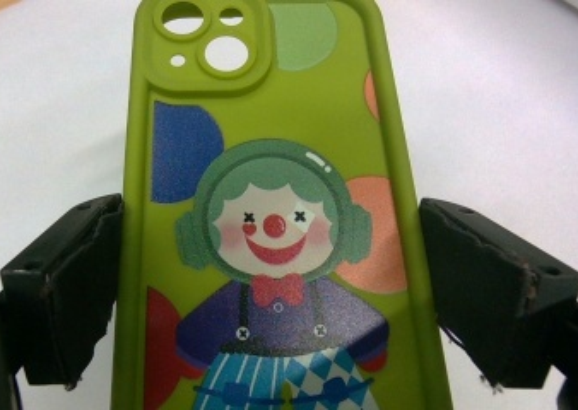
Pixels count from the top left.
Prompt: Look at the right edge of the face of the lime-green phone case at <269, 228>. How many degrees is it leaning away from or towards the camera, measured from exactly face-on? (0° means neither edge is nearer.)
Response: 6° away

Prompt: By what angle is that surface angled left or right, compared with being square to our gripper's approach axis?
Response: 0°

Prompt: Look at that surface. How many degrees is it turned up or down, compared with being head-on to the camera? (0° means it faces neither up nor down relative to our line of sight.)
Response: 13° up

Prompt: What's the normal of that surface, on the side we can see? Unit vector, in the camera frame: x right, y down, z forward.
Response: (0.14, -0.28, -0.95)

